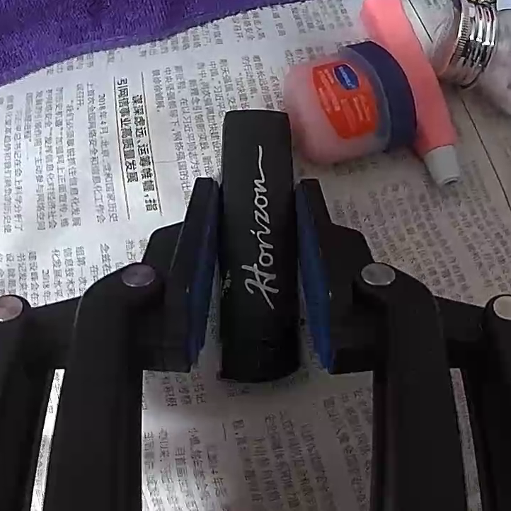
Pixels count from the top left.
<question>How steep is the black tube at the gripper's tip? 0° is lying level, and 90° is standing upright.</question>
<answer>2 degrees</answer>
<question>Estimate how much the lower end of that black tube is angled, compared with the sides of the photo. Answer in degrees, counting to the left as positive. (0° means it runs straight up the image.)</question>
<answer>-1</answer>
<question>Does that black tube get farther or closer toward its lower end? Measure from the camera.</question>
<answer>closer</answer>
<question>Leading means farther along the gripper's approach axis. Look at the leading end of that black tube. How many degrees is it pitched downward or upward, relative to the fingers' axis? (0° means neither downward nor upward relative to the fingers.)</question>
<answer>40 degrees upward</answer>
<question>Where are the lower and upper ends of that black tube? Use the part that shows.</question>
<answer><261, 383> and <256, 109></answer>
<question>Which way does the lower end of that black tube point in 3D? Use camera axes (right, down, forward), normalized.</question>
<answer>(0.01, 0.98, -0.21)</answer>
